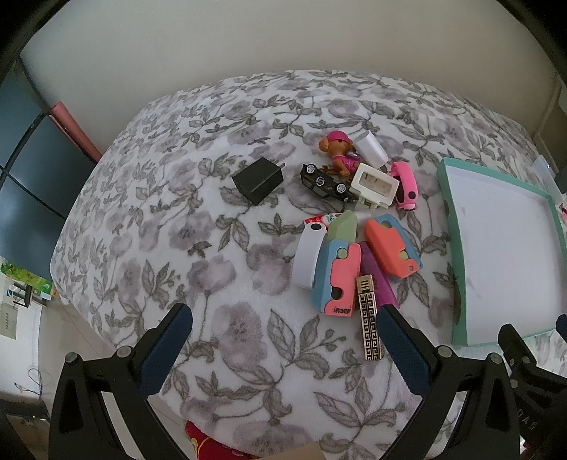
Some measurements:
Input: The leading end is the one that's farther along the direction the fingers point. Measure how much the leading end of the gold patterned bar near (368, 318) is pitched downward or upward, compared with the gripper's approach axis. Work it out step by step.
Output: Ends: upper (363, 275); lower (372, 360)
Axis, lower to upper (right, down, forward): x=-0.12, y=-0.96, z=0.27
Fingers: x=-0.02, y=-0.21, z=0.98
Result: upward by 62 deg
